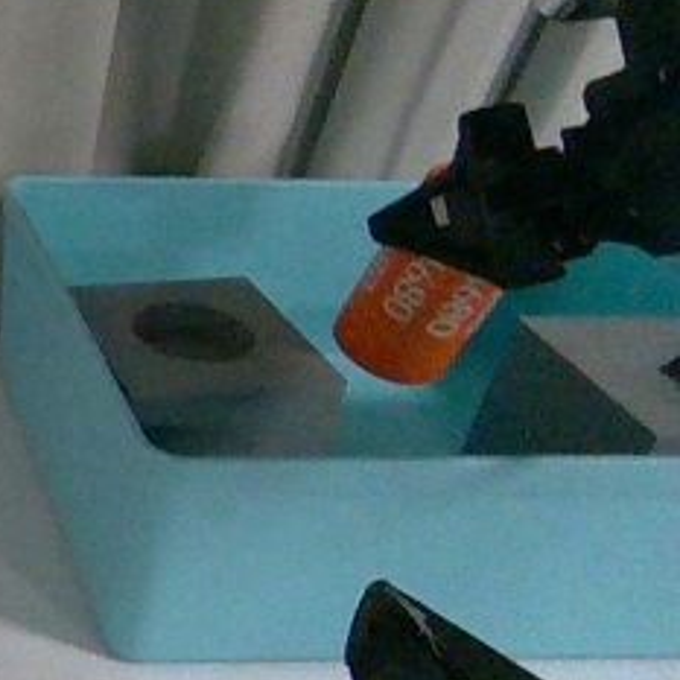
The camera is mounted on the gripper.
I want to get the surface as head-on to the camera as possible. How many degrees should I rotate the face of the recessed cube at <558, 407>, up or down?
turn it up by 3 deg
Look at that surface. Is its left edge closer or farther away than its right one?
farther away
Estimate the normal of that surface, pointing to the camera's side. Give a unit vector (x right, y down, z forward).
[-0.89, 0.02, -0.46]
